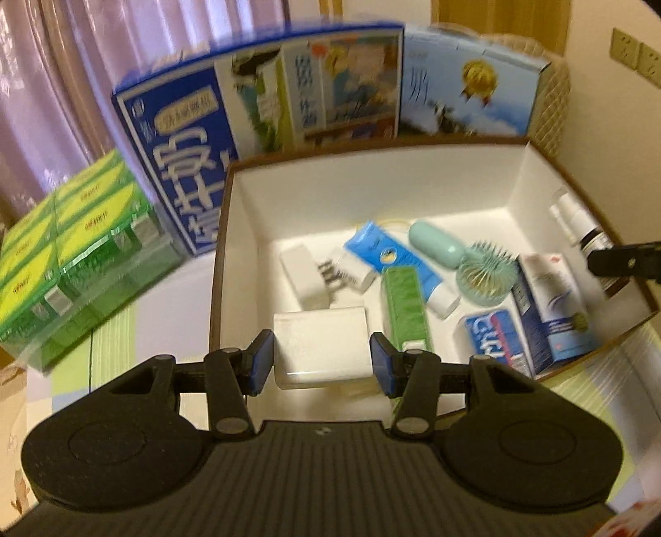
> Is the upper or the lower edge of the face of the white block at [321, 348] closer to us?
lower
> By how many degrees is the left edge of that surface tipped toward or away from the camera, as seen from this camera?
away by 3°
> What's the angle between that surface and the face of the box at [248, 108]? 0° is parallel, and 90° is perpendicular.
82°
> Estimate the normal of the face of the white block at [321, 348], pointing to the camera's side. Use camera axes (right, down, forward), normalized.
(-0.03, -0.47, -0.88)
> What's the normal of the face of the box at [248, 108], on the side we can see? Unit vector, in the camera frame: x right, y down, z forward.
(0.38, 0.73, -0.56)
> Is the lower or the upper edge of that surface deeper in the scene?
lower
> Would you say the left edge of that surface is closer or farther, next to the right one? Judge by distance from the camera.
closer
